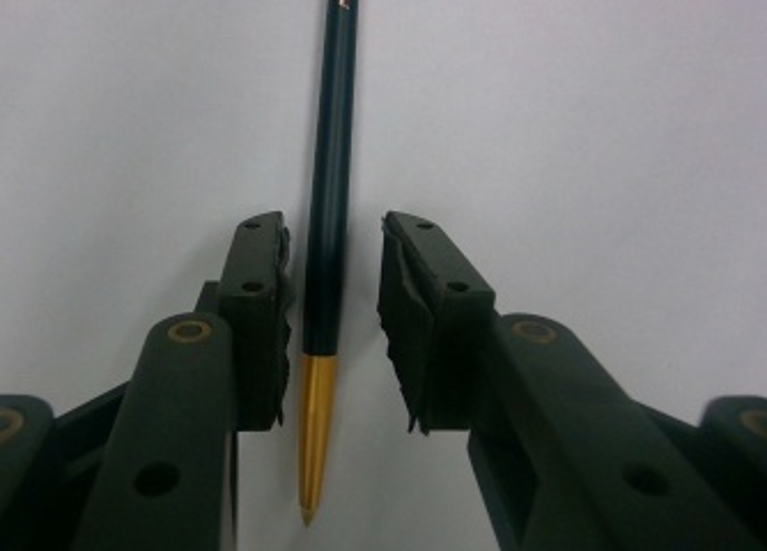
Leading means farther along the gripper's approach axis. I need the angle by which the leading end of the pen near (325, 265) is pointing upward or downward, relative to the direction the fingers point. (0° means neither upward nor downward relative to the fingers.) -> upward by 74°
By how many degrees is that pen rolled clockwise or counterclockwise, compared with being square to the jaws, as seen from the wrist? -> clockwise by 4°
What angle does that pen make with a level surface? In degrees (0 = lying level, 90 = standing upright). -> 2°
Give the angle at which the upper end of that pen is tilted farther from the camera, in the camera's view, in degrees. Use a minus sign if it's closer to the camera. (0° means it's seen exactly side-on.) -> -2
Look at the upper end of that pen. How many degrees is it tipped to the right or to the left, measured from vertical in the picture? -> to the right by 4°
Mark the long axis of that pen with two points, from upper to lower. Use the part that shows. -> (343, 0) and (307, 524)
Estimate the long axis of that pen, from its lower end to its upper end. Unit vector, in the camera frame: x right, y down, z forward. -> x=0.07, y=-1.00, z=-0.04
